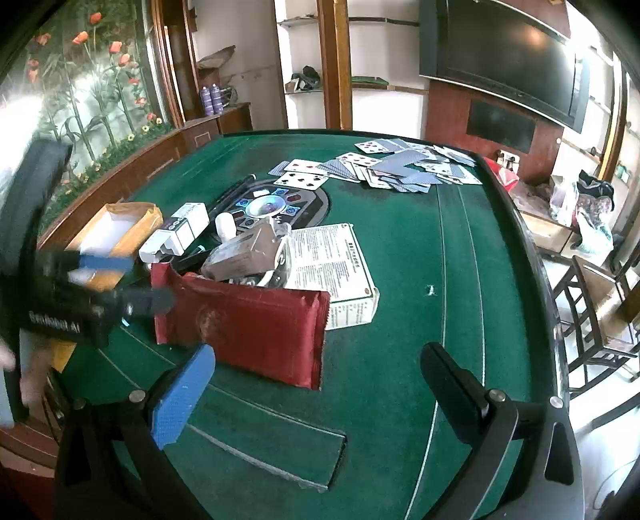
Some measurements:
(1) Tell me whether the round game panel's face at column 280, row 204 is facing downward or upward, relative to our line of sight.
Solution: up
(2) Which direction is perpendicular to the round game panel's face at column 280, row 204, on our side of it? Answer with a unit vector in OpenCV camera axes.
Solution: x=-0.05, y=-0.70, z=-0.72
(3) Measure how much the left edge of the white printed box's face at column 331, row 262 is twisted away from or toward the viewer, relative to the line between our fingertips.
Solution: 5° away
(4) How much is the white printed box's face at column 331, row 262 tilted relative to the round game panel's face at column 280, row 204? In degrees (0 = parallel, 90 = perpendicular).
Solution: 1°
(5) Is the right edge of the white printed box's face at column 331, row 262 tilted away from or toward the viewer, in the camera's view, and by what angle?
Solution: 4° toward
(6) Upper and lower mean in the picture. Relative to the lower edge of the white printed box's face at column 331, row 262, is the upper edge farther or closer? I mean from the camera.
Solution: farther
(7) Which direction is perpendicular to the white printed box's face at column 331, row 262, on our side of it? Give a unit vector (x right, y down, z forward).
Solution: x=-0.08, y=-0.70, z=-0.71
